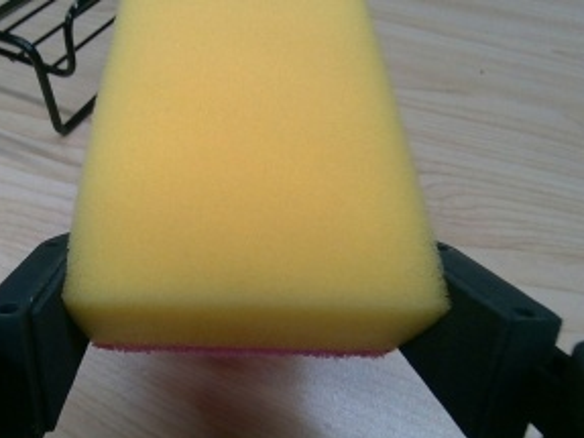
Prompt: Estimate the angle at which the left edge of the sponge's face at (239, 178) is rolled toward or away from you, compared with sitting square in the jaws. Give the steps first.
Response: Normal (right, down, forward): [0.18, -0.49, -0.85]
Line between the fingertips: [0.98, 0.01, 0.20]
Result: 0 deg

